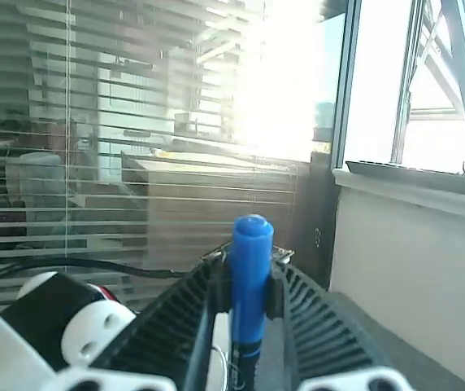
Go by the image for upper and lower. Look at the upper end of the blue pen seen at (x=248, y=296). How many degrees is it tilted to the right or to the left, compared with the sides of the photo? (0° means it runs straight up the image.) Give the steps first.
Ends: upper (x=251, y=214); lower (x=243, y=390)
Result: to the right by 3°
